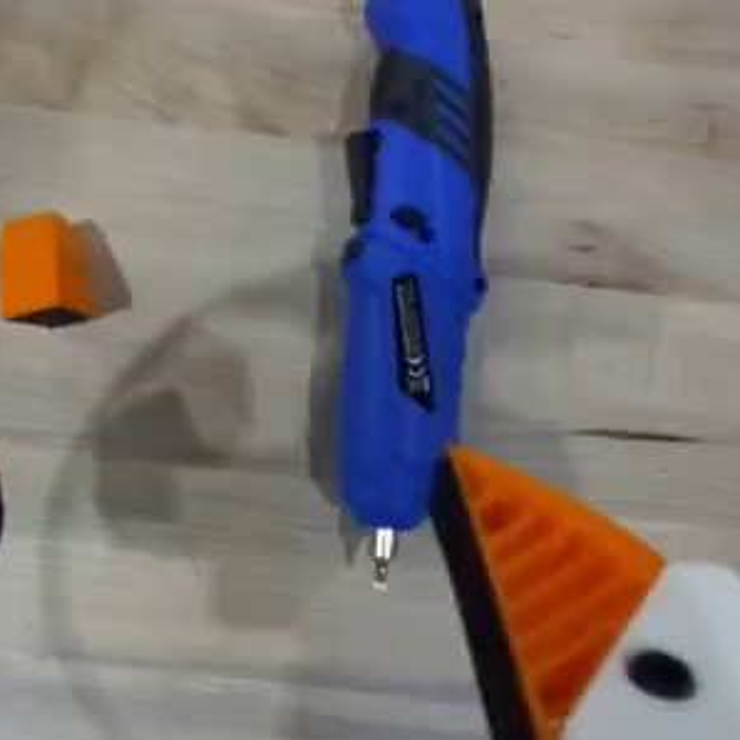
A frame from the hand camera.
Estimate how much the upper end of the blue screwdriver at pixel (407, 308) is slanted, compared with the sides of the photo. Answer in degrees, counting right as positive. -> 7
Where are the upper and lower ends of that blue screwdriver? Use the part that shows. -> (445, 0) and (372, 586)
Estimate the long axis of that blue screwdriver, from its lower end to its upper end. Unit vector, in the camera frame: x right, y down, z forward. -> [0.11, -0.99, 0.05]
